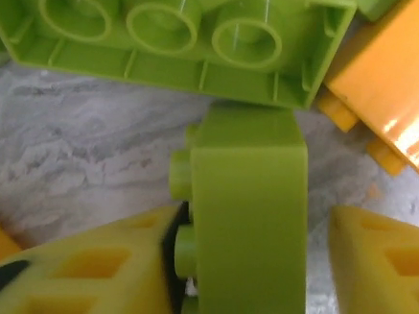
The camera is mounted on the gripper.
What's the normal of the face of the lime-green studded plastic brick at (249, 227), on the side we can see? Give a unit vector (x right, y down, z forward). [-0.08, 0.34, -0.94]
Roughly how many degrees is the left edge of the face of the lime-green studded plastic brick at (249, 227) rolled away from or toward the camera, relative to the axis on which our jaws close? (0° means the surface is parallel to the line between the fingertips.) toward by 2 degrees
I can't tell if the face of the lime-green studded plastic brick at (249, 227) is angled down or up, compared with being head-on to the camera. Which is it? down
